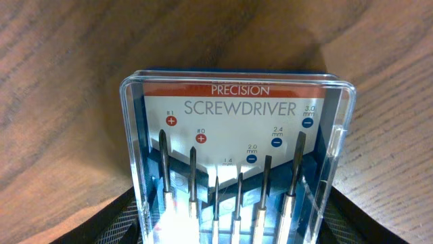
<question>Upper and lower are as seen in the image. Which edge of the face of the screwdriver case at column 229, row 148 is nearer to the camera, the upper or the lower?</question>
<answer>the upper edge</answer>
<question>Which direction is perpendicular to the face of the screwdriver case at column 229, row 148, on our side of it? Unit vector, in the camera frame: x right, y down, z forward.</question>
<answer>(-0.01, 0.36, -0.93)</answer>
